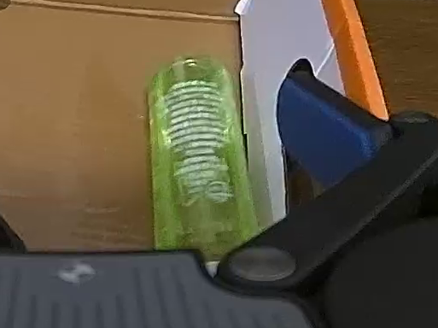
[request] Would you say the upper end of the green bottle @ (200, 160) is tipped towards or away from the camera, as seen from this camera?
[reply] Away
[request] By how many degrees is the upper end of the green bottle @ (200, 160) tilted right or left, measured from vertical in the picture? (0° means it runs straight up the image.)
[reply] Left by 8 degrees
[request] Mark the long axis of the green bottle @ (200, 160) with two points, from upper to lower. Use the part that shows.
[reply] (186, 58) and (213, 263)
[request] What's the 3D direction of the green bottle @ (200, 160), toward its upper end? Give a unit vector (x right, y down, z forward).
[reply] [-0.13, -0.78, 0.60]
